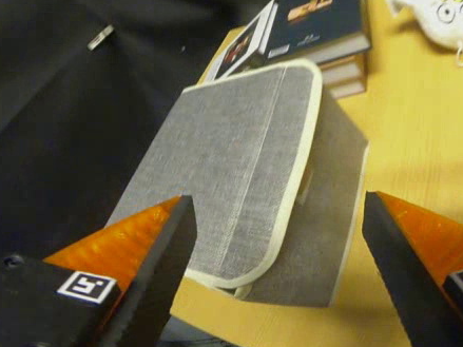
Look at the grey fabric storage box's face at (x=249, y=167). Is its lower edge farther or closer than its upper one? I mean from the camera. Closer.
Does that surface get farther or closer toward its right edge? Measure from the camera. Closer.
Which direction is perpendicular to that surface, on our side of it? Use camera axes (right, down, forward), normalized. x=-0.61, y=-0.40, z=-0.68
